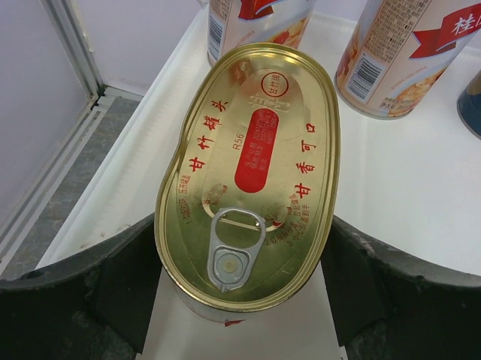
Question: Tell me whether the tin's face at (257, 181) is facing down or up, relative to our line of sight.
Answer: up

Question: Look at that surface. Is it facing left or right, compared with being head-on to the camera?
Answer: right

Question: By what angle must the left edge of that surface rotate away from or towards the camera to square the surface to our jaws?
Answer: turn it away from the camera by 7°

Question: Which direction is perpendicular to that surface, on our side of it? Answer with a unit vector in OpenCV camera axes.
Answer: x=0.11, y=-0.50, z=-0.86

